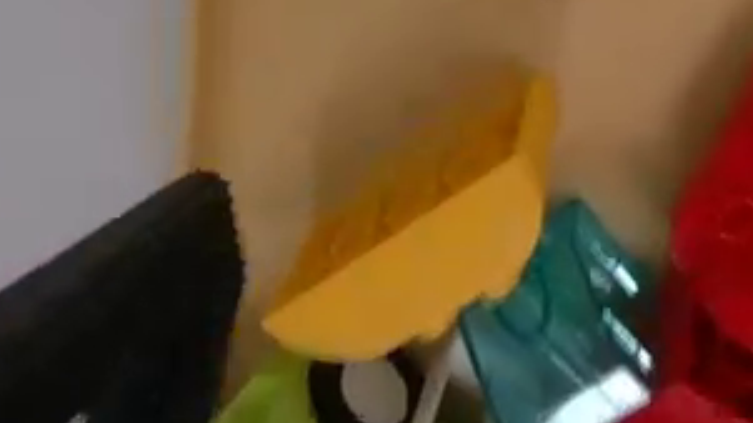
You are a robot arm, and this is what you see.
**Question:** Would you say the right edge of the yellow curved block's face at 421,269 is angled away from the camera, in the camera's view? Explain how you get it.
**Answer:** Normal (right, down, forward): [-0.26, 0.59, -0.76]
Result: no

